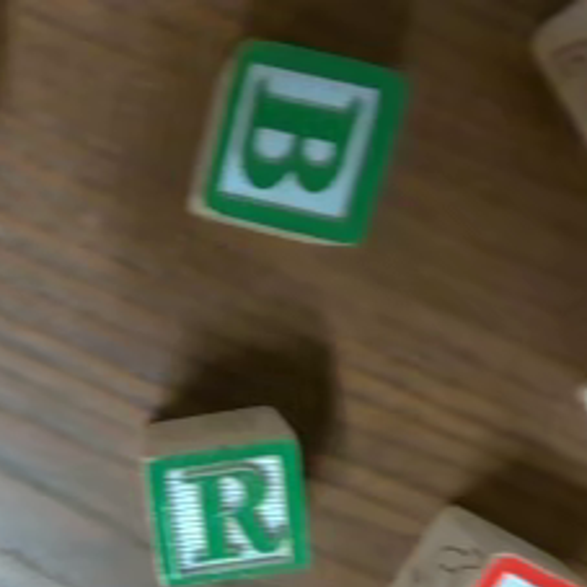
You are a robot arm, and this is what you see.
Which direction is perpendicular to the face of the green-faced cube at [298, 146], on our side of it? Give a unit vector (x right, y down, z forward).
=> (0.17, 0.09, -0.98)
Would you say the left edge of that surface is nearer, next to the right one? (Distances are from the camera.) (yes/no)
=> yes
